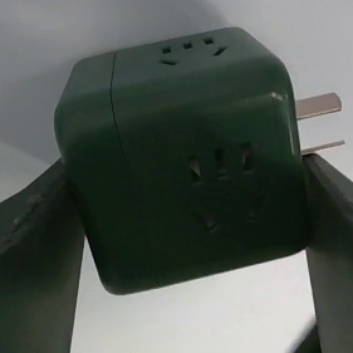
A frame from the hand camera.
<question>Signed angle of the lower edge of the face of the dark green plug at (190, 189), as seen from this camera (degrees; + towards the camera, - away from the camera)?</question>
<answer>-26</answer>
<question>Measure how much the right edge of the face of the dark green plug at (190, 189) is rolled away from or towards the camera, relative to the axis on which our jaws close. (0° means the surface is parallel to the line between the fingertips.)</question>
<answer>6 degrees away</answer>
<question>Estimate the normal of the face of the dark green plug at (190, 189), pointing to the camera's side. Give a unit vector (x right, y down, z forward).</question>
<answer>x=0.05, y=0.42, z=-0.91</answer>
